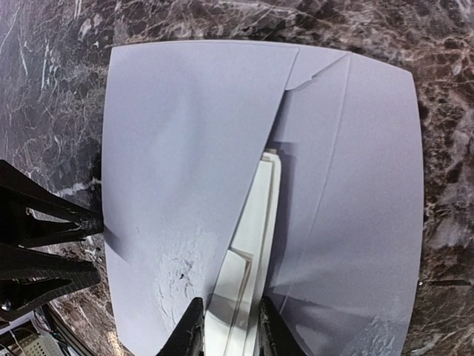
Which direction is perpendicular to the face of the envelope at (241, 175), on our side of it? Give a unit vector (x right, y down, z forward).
(-0.46, 0.17, -0.87)
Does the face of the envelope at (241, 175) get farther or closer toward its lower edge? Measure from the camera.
farther
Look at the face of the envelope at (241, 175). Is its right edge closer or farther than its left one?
closer
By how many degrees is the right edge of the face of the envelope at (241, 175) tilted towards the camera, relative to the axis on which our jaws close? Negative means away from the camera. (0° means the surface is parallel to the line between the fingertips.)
28
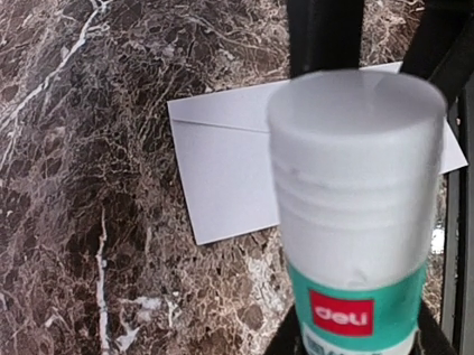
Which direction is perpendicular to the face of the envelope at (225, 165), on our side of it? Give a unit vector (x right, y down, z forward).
(0.00, -0.36, -0.93)
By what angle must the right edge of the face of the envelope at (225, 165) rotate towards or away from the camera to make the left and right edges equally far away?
turn it away from the camera by 1 degree
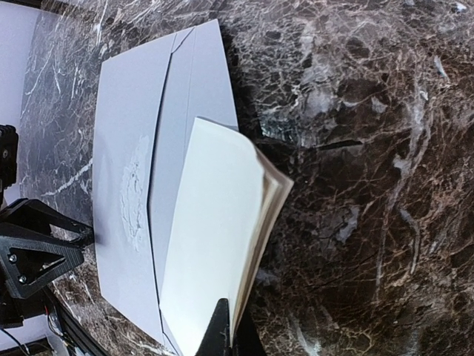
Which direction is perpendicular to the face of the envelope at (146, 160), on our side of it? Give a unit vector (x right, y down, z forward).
(-0.54, 0.04, -0.84)
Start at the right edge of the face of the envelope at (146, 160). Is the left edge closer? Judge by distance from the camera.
nope
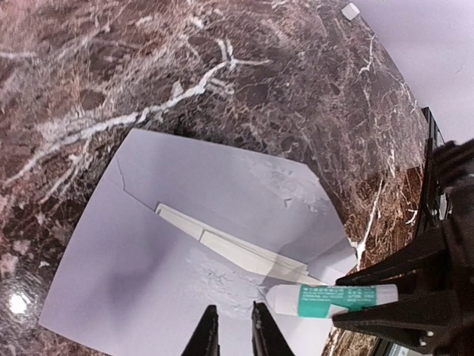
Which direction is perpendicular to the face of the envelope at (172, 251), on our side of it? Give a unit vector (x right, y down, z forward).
(0.48, -0.19, -0.86)
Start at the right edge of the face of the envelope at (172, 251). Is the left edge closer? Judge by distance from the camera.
yep
